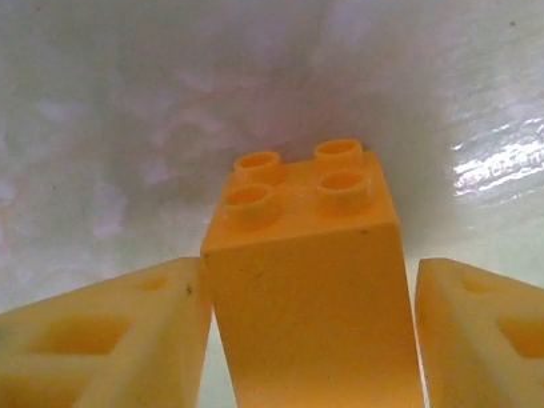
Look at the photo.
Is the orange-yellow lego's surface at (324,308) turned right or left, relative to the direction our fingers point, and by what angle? 1° right.
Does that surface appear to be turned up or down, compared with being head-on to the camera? Down.
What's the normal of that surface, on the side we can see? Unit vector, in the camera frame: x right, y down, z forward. x=-0.07, y=0.40, z=-0.91
